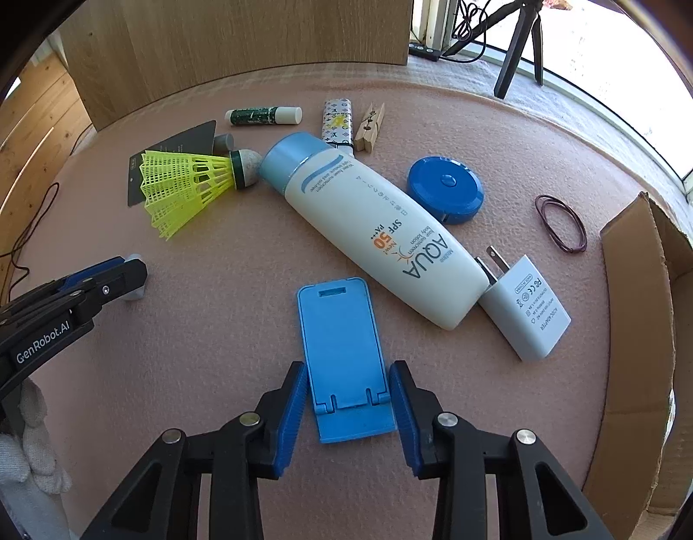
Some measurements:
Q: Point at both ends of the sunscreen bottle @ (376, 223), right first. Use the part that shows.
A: (468, 314) and (275, 142)
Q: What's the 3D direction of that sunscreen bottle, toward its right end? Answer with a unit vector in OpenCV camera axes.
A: (0.69, 0.69, -0.24)
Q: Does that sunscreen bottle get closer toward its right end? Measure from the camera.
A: Yes.
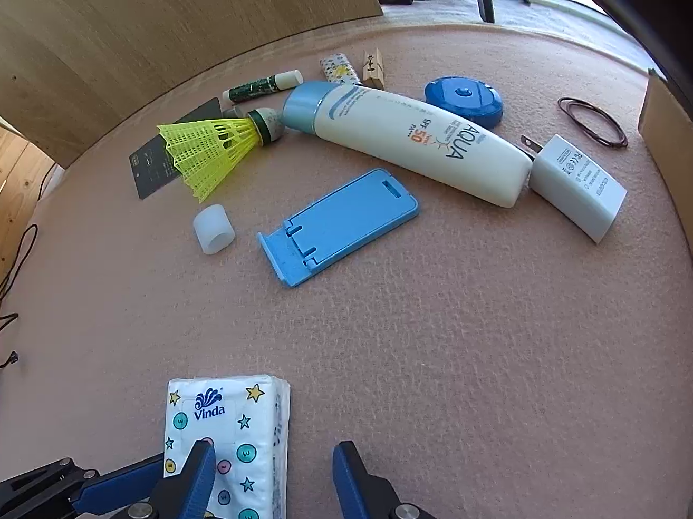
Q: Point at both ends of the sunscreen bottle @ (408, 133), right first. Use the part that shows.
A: (525, 190) and (281, 101)
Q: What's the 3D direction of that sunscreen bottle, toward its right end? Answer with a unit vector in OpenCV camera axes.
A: (0.79, 0.46, -0.41)
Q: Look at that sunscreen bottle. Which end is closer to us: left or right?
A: The right end.
